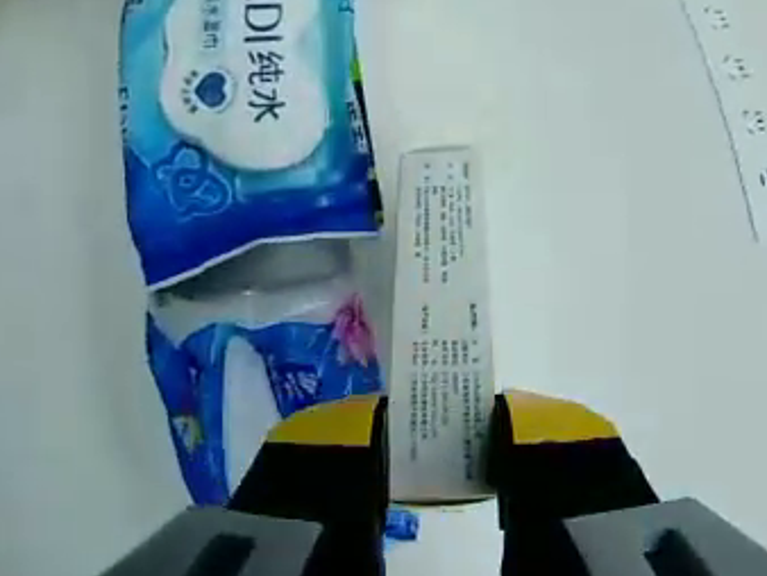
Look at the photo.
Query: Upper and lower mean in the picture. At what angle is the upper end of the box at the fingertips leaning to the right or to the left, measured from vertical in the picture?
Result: 1° to the right.
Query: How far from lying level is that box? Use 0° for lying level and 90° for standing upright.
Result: 27°.
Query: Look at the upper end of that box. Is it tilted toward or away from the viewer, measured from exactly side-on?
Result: Away from the viewer.
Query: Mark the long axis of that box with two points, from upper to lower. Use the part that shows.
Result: x=441, y=148 and x=437, y=501
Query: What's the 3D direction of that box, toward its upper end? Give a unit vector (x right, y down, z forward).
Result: (0.08, -0.88, 0.47)
